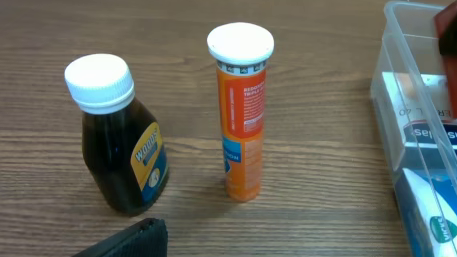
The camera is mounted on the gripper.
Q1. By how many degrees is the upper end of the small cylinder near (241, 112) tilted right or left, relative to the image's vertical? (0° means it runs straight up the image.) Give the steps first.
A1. Ends: upper (239, 22); lower (242, 201)
Result: left by 1 degree

